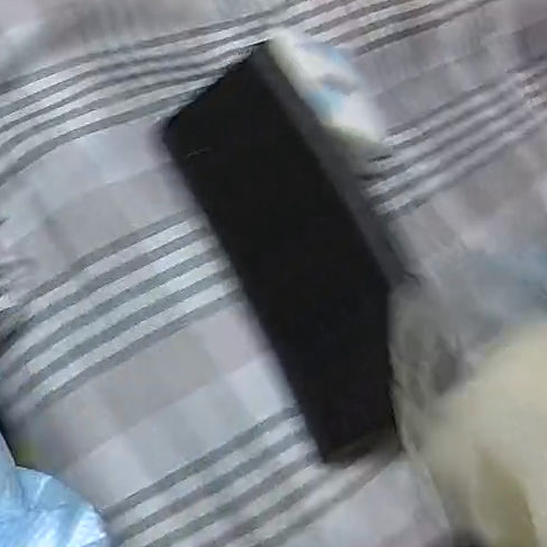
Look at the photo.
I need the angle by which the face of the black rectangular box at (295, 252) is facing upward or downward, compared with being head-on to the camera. Up by 2°.
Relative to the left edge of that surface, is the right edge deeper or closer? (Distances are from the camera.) Closer.
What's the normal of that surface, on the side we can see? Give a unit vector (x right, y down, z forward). x=-0.40, y=-0.01, z=-0.92
